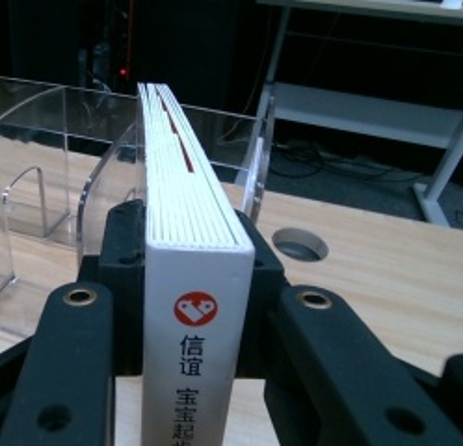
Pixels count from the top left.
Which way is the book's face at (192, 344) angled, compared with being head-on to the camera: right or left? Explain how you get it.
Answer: Normal (right, down, forward): (0.22, 0.39, -0.89)
Result: right
